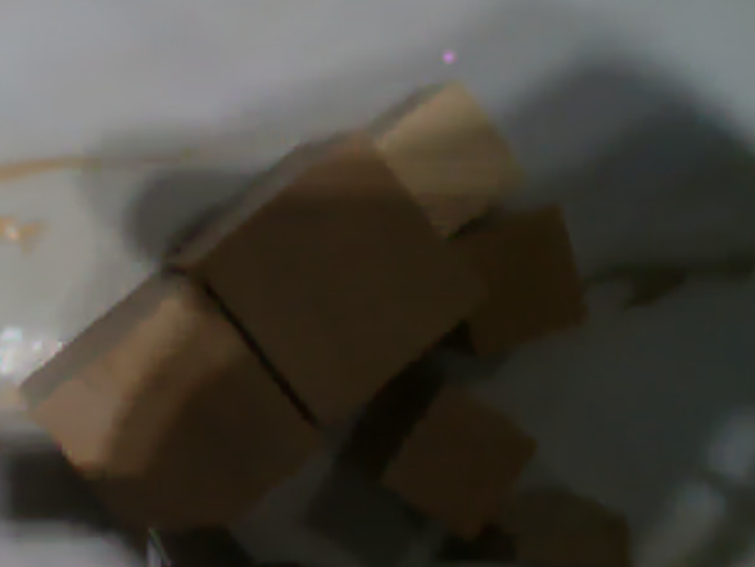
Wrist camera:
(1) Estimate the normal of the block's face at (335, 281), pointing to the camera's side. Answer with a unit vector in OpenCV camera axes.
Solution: (0.34, 0.06, -0.94)
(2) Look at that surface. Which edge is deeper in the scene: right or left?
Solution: the right edge
